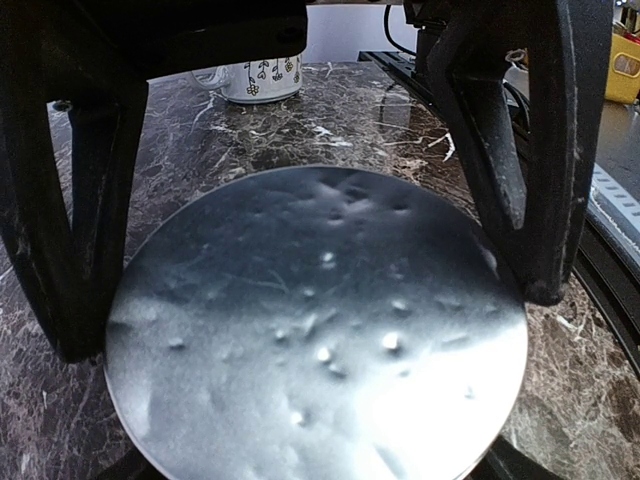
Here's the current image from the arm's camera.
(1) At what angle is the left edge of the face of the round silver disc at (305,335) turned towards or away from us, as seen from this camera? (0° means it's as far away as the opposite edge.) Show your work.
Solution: Normal (right, down, forward): x=-0.03, y=-0.69, z=-0.73
Result: 4° away from us.
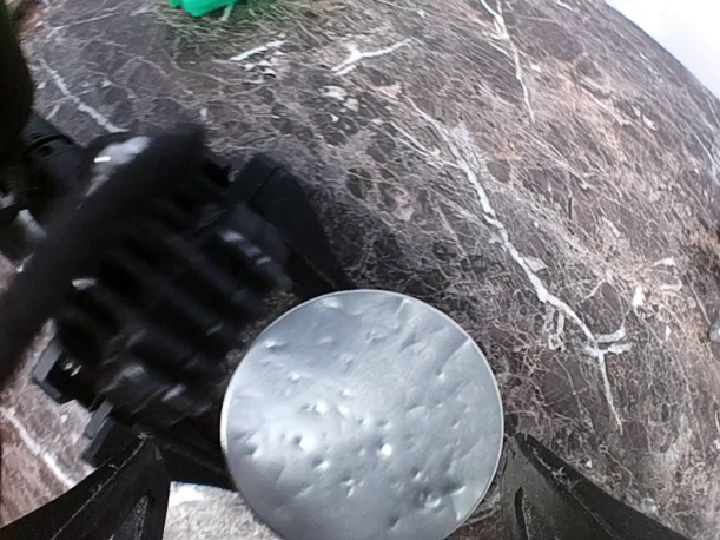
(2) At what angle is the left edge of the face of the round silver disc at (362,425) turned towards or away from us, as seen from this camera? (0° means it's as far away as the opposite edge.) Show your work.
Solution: Normal (right, down, forward): x=0.03, y=-0.41, z=-0.91
Result: 2° towards us.
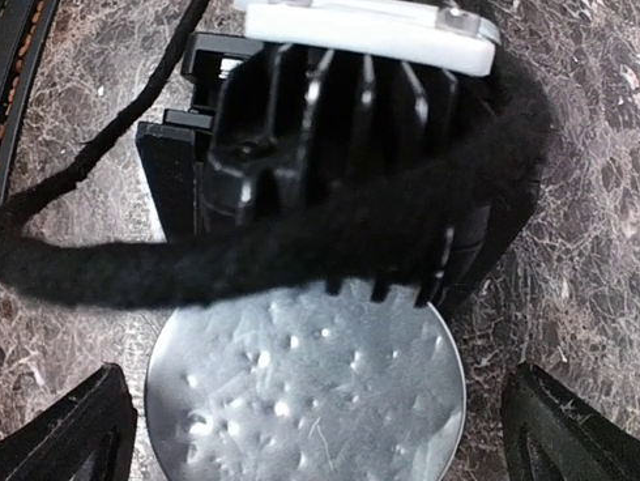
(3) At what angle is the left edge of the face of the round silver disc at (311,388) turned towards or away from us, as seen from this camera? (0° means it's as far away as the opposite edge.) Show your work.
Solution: Normal (right, down, forward): x=0.08, y=-0.23, z=-0.97
Result: 3° towards us.
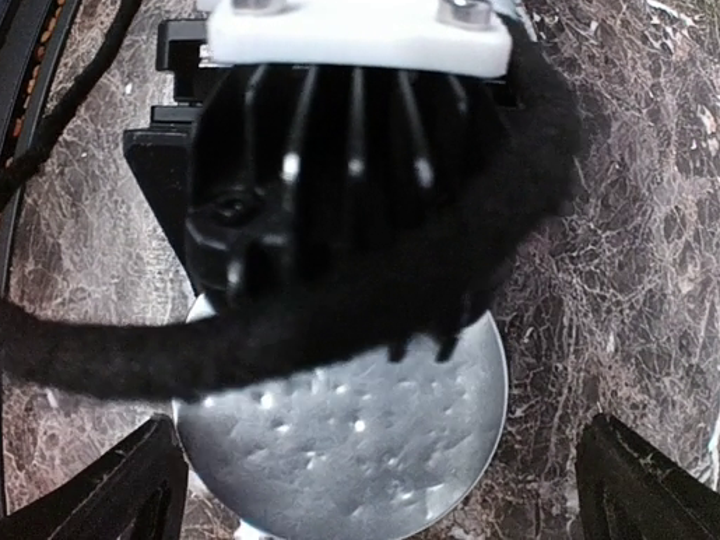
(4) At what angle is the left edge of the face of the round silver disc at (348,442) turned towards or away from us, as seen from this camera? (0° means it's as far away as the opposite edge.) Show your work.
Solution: Normal (right, down, forward): x=0.08, y=-0.11, z=-0.99
Result: 3° towards us.
